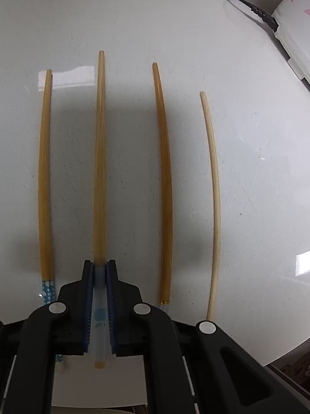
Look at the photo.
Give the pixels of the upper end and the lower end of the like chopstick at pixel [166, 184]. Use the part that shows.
[154, 62] and [163, 308]
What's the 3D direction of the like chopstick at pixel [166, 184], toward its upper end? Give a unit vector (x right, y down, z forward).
x=-0.01, y=-1.00, z=0.09
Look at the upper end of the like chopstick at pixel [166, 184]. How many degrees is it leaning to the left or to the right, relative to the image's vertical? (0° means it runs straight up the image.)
left by 2°
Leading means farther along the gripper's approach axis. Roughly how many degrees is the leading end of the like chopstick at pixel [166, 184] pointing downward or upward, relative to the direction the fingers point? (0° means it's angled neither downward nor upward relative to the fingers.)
up by 72°
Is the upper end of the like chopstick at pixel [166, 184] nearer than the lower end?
no
